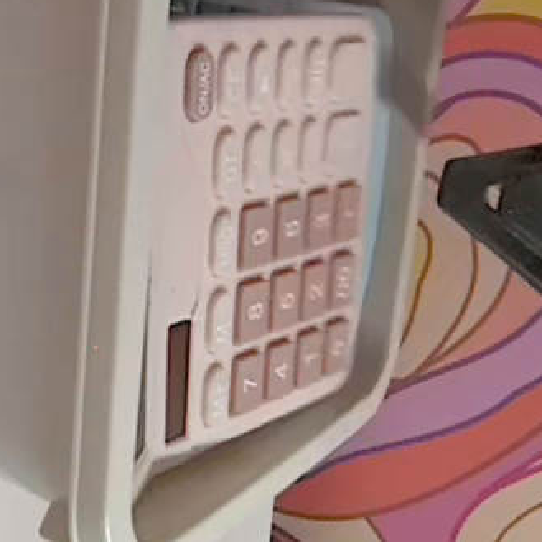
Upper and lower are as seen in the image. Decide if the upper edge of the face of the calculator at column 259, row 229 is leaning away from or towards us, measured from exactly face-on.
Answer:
Towards
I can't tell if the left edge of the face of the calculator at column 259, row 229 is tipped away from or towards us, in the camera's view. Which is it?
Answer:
Towards
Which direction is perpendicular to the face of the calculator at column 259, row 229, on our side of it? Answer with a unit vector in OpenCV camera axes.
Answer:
x=0.88, y=0.15, z=-0.45
